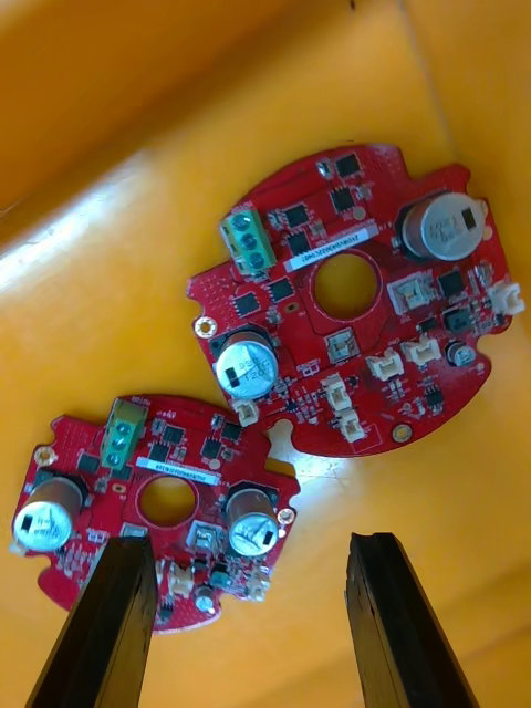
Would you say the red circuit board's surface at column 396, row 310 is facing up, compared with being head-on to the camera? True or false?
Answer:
False.
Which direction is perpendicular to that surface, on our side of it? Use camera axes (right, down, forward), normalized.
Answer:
(0.03, 0.23, -0.97)
